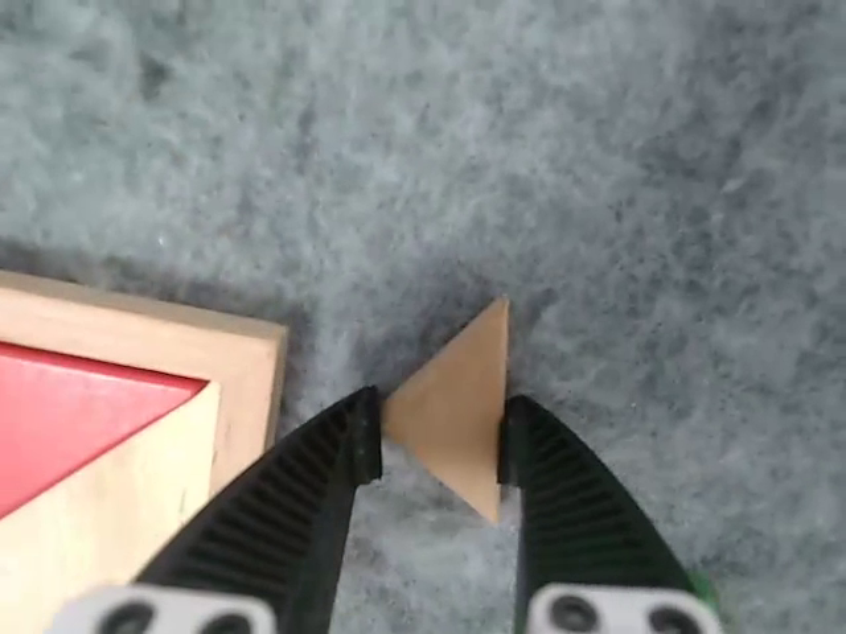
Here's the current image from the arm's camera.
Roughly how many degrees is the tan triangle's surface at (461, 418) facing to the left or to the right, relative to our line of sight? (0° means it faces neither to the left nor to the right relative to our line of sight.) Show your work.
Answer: Normal (right, down, forward): [-0.01, 0.24, -0.97]
Result: 3° right
